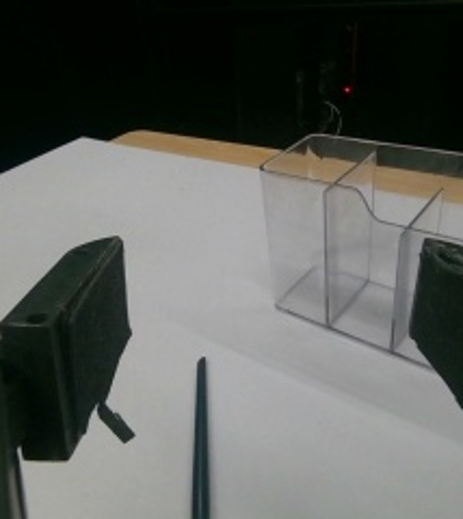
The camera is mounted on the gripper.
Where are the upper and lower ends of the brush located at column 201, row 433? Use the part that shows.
column 201, row 357 and column 201, row 518
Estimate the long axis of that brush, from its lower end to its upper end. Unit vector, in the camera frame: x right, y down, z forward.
(-0.05, -0.56, 0.83)
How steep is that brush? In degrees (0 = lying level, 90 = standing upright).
0°
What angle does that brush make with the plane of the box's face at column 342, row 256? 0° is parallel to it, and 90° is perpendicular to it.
46°
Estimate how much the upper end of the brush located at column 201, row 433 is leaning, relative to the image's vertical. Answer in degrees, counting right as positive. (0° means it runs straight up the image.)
0
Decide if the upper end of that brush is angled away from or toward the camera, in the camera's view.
away
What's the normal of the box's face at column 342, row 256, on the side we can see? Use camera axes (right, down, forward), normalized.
(-0.64, 0.51, -0.57)
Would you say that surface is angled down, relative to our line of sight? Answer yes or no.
yes
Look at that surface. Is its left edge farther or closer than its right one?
farther
